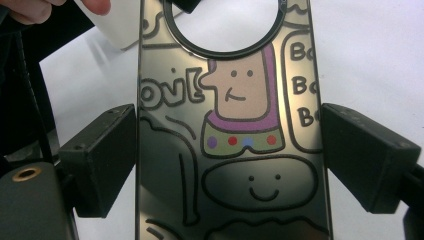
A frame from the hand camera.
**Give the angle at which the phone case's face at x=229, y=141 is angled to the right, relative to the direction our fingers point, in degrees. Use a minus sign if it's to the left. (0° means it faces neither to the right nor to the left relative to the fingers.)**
-3

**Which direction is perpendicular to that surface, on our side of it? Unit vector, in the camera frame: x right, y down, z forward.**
(-0.03, -0.09, -1.00)

